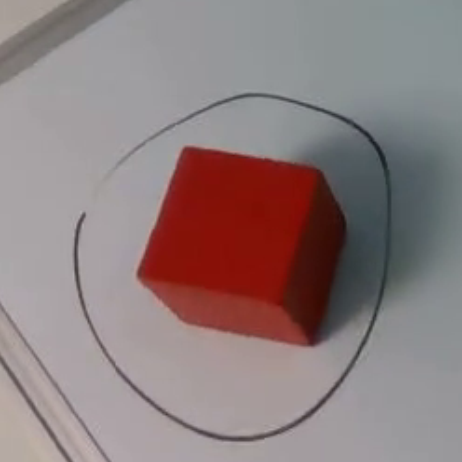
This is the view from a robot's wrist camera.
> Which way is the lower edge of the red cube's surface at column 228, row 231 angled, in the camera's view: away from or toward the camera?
Toward.
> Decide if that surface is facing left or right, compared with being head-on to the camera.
Left.
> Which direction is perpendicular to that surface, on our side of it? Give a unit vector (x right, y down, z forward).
x=-0.27, y=-0.34, z=-0.90
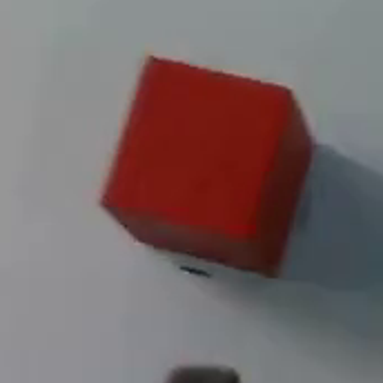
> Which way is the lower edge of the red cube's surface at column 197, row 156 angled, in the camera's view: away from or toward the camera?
Toward.
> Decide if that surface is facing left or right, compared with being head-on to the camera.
Left.
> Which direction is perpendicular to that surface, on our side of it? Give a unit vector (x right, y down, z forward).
x=-0.23, y=-0.25, z=-0.94
